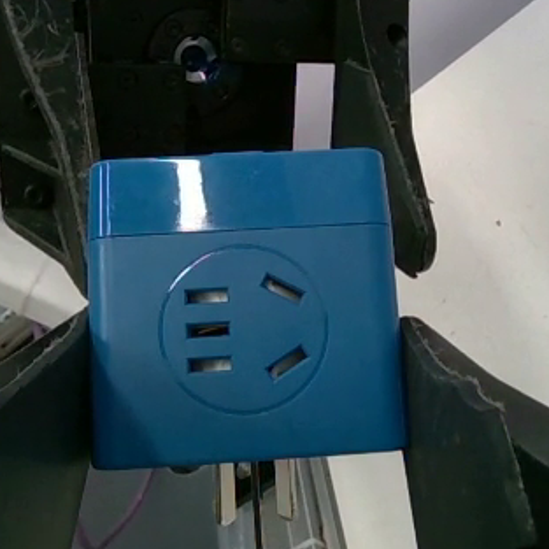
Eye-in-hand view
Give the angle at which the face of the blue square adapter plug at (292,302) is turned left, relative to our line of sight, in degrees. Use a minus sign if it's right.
-3

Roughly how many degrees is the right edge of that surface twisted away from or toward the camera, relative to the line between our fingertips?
Away from the camera by 3 degrees.

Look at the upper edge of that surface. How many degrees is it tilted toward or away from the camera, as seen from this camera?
Away from the camera by 6 degrees.

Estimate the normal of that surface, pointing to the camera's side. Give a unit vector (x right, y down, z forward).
x=0.03, y=-0.14, z=-0.99

